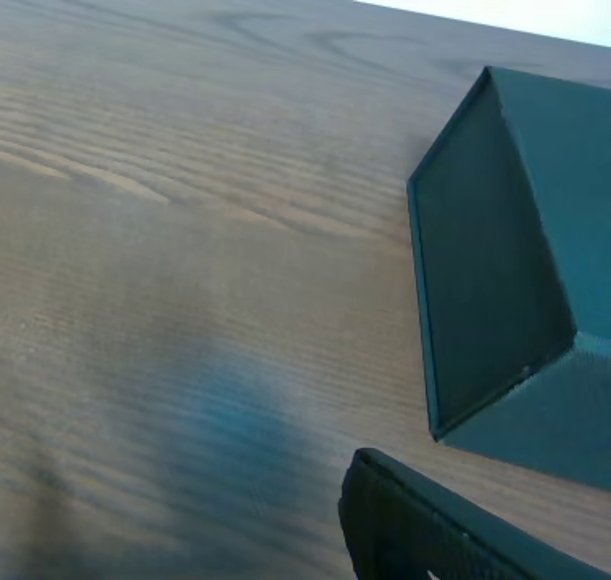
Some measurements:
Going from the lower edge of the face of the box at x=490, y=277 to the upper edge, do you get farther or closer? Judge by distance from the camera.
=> farther
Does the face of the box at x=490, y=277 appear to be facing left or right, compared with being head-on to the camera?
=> left
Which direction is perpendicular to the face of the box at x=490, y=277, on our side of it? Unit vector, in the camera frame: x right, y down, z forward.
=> [-0.93, -0.27, -0.23]
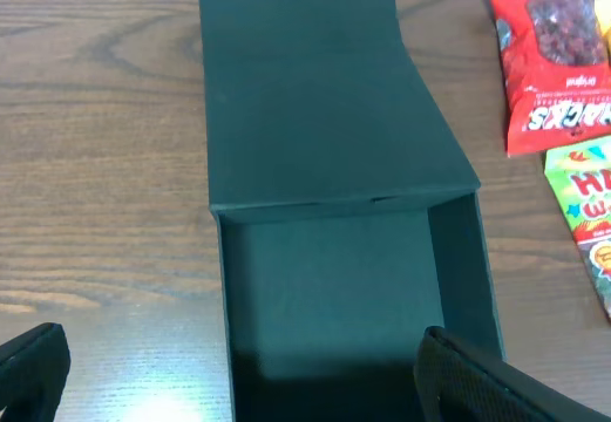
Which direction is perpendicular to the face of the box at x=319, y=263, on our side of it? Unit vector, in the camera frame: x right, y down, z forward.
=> [0.16, -0.14, -0.98]
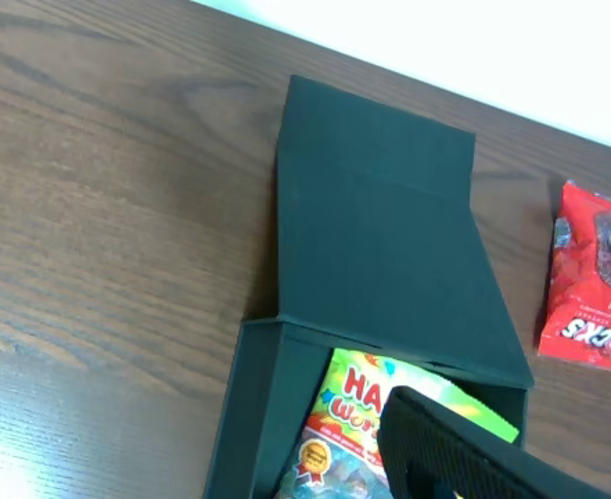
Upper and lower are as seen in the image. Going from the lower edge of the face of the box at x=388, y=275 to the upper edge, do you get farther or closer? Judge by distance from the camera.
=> farther
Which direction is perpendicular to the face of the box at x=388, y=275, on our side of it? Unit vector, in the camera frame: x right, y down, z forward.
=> [0.45, -0.58, -0.68]
